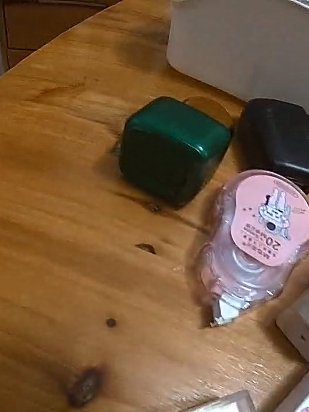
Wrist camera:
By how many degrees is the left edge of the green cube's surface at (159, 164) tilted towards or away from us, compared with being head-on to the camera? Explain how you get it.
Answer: Normal (right, down, forward): [-0.47, 0.39, -0.79]
Result: 29° away from us.
